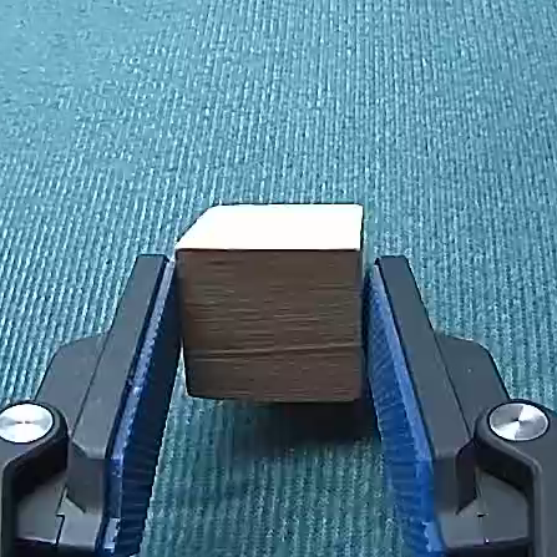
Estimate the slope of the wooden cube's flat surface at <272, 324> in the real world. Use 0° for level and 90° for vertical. 51 deg
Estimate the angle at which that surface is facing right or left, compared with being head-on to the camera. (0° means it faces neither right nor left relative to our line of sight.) 7 deg left
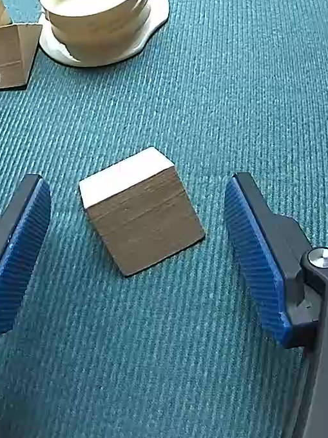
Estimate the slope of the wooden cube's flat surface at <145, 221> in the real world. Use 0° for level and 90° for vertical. 49 deg
